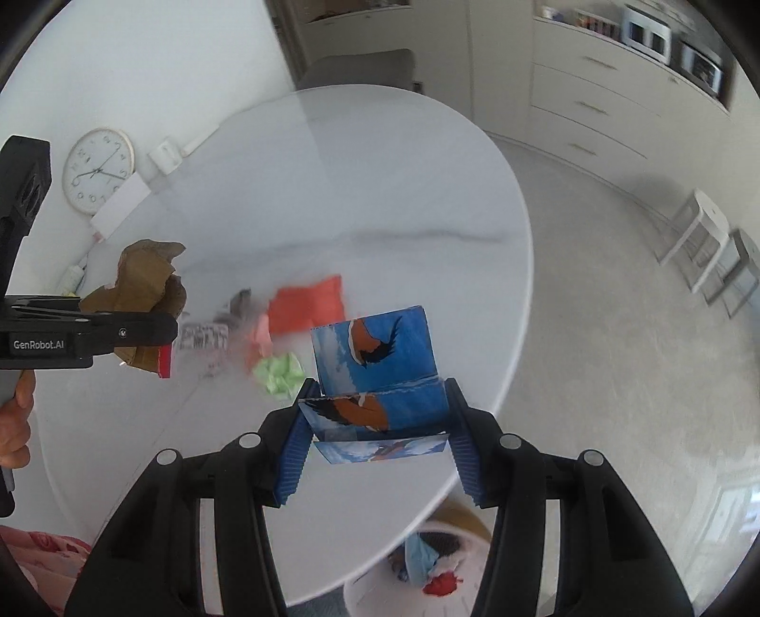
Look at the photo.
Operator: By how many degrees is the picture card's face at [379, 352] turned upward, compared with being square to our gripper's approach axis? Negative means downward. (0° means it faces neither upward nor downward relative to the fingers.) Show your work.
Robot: Normal (right, down, forward): x=-0.07, y=-0.28, z=-0.96
Fingers: x=0.00, y=-0.24, z=0.97
Result: 31
